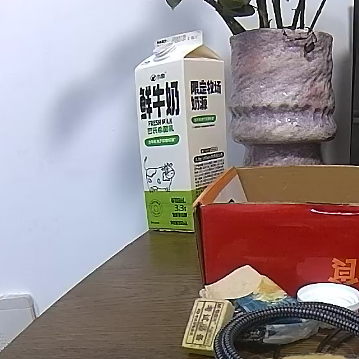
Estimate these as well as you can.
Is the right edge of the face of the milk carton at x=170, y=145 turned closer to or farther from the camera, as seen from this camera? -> Closer to the camera
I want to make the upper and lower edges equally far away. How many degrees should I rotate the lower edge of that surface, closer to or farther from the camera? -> Turn it closer to the camera by 8°
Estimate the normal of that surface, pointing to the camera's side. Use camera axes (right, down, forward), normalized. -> [-0.64, 0.16, -0.75]
